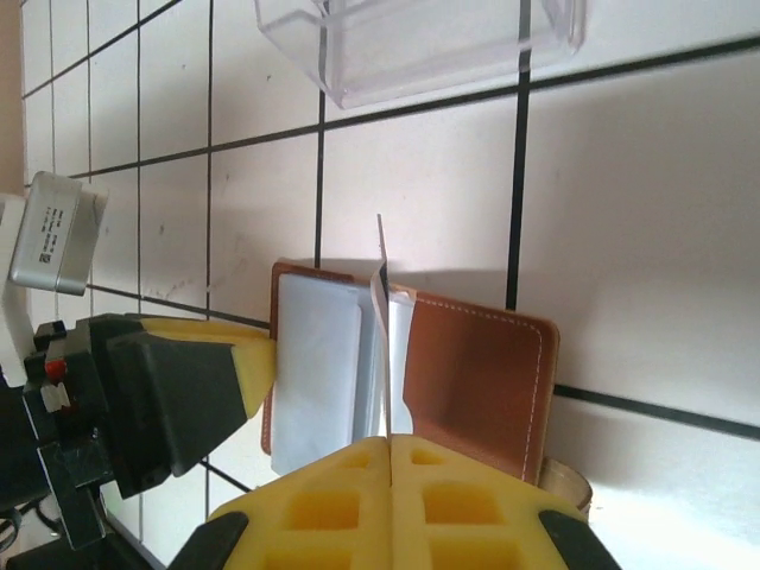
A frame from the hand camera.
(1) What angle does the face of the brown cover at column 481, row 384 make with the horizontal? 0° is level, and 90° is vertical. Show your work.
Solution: Normal (right, down, forward): (-0.66, -0.02, -0.75)
Up: (-0.64, 0.04, -0.76)
Result: 3°
